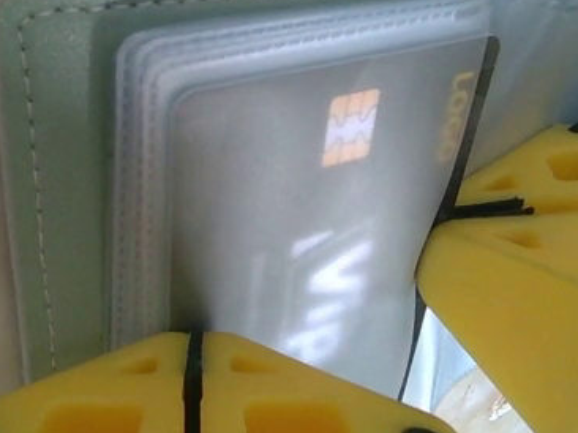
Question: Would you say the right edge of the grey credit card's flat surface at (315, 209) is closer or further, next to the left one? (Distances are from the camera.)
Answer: Further.

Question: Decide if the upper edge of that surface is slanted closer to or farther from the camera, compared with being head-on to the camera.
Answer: Closer.

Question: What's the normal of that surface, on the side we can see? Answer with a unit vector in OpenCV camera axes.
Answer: x=0.62, y=0.46, z=-0.64

